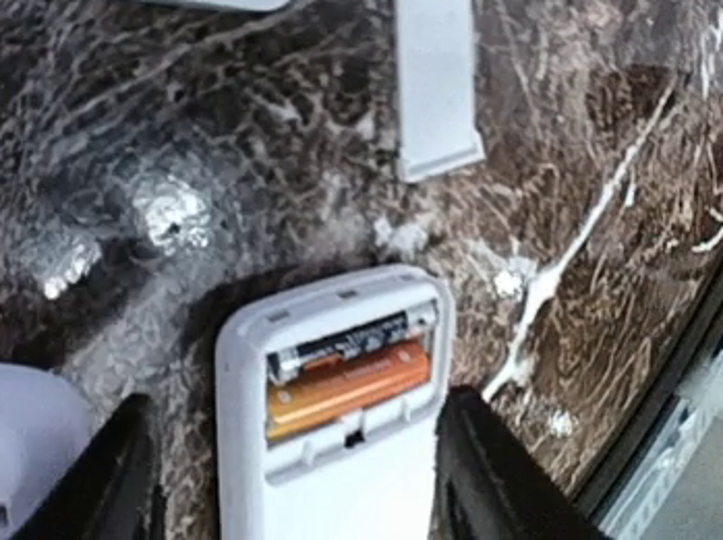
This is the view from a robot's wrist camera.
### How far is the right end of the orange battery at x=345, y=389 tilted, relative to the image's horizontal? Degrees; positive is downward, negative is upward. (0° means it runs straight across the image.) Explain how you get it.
Ends: right x=428, y=357; left x=260, y=418
Result: -20

